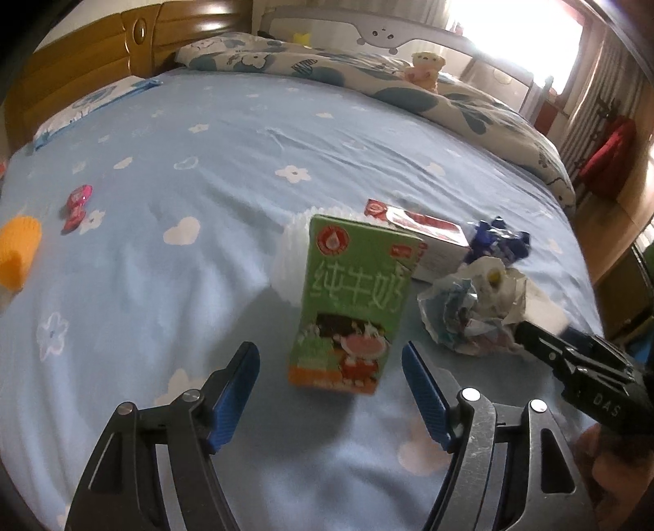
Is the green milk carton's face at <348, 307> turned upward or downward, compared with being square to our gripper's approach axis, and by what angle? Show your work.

Normal (right, down, forward): (-0.03, 0.23, -0.97)
Fingers: (0.00, -0.20, 0.98)
Result: Down by 2 degrees.

